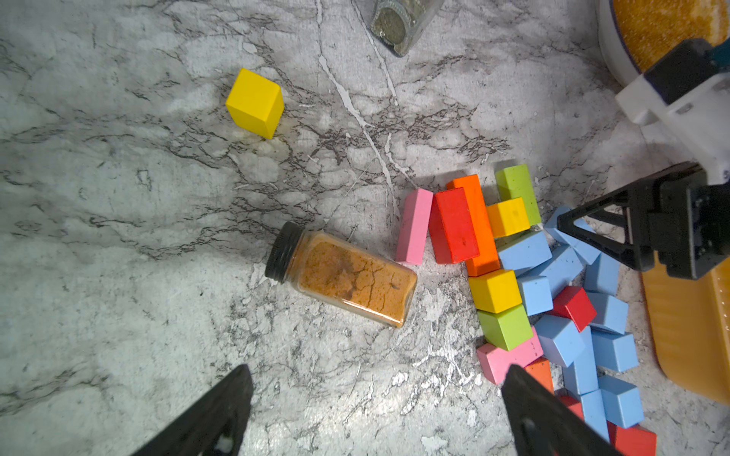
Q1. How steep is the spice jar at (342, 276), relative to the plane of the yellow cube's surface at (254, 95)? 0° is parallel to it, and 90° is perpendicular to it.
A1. 1°.

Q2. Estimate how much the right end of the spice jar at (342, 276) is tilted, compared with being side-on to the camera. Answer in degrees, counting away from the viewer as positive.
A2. 10

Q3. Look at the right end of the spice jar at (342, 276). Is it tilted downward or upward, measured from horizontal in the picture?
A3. Downward.

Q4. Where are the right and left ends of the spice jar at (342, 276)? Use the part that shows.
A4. (410, 303) and (272, 247)

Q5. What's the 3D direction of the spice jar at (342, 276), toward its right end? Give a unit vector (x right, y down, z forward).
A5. [0.90, 0.39, 0.18]

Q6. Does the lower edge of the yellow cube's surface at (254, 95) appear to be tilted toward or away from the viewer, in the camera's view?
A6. Toward the viewer.

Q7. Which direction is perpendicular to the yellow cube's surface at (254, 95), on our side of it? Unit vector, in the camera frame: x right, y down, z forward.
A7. [0.21, -0.10, -0.97]

